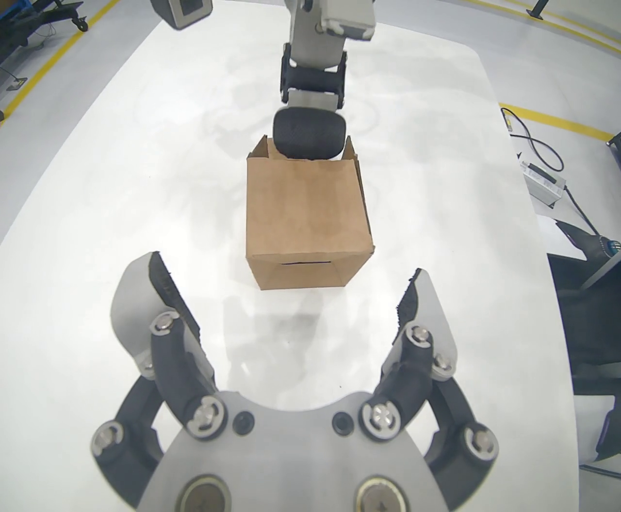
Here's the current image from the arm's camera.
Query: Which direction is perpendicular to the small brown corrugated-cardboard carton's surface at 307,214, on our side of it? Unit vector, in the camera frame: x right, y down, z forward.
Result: [0.12, -0.36, -0.93]
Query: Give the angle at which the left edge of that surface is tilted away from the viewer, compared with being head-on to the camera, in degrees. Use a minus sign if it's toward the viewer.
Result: -7
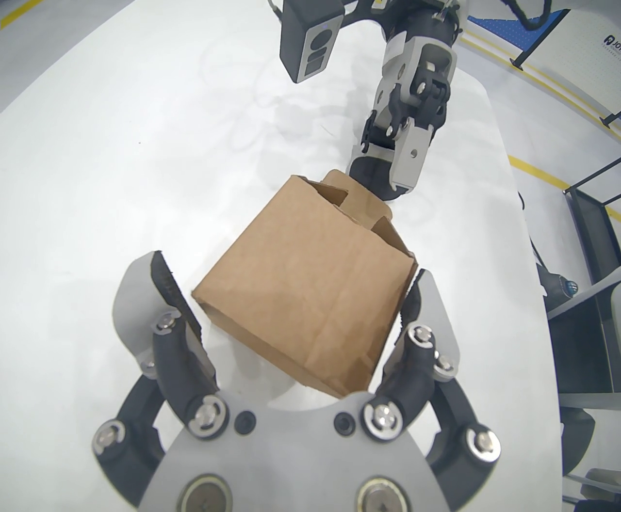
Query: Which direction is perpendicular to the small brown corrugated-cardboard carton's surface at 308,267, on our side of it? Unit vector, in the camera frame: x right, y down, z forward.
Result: [0.27, -0.35, -0.90]
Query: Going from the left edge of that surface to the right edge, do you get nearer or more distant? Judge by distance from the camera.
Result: more distant
